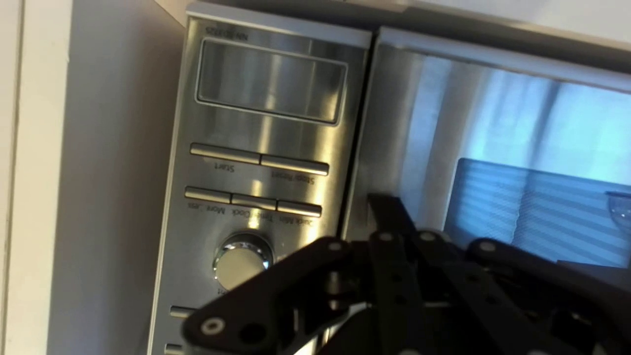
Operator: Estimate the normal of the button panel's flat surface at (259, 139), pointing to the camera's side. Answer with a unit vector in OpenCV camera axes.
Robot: [0.07, 0.11, -0.99]
